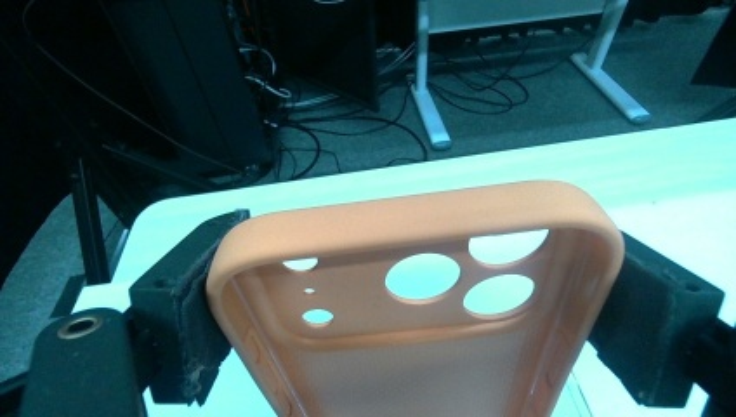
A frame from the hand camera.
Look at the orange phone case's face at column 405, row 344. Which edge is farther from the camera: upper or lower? the lower edge
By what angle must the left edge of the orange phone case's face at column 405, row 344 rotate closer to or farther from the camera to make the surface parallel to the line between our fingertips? turn it farther from the camera by 2°
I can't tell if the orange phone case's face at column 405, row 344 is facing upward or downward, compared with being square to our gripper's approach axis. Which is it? downward
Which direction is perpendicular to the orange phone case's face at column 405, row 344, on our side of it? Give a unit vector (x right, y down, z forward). (0.03, 0.55, -0.84)
